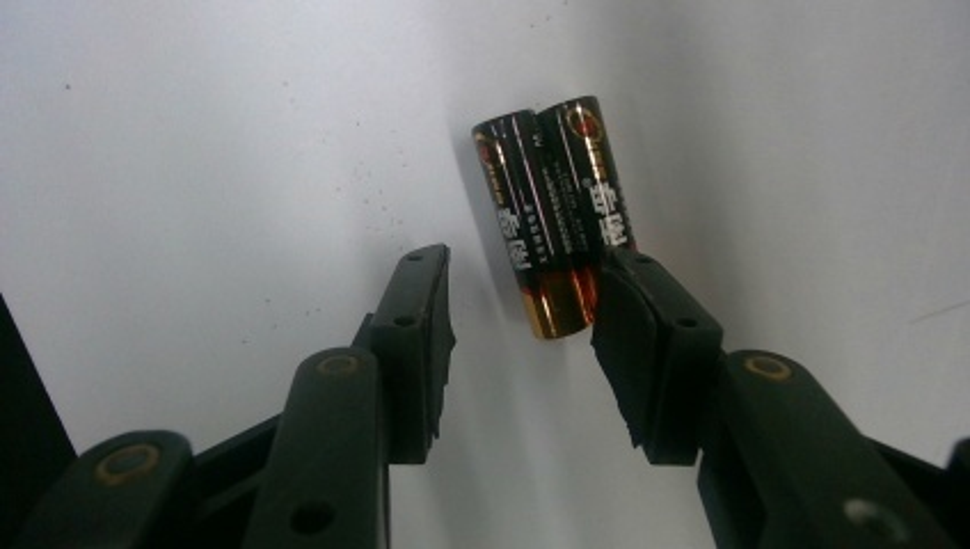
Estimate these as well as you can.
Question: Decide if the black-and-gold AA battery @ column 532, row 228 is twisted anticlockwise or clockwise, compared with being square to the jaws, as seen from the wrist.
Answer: Anticlockwise.

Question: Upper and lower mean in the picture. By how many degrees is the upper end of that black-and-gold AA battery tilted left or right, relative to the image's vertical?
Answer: Left by 16°.

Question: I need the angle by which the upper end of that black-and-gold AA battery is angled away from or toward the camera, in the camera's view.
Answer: Toward by 6°.

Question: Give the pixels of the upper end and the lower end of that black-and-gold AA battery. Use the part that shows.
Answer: column 501, row 117 and column 563, row 336

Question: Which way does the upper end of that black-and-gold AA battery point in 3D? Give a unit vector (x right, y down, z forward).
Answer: (-0.28, -0.95, -0.16)

